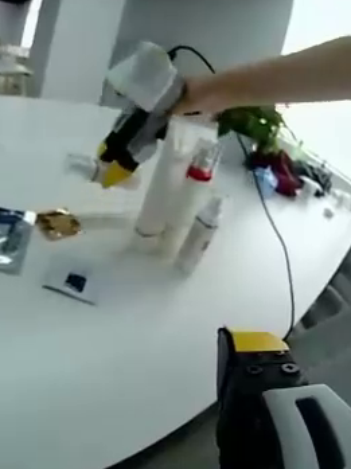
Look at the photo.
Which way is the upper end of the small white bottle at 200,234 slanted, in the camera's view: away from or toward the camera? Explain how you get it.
Ends: upper 219,196; lower 179,271
Axis, lower to upper (right, down, forward): [0.41, -0.81, -0.42]
Result: toward the camera
